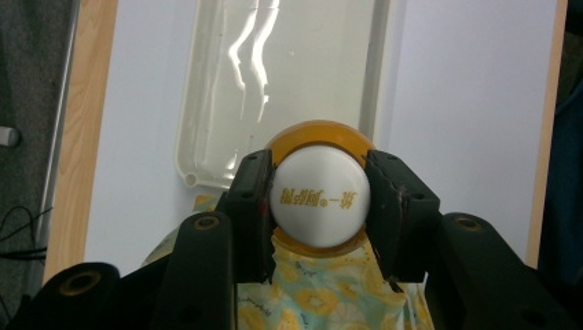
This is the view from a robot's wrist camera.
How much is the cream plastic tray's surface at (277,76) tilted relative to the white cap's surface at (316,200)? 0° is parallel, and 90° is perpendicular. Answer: 6 deg
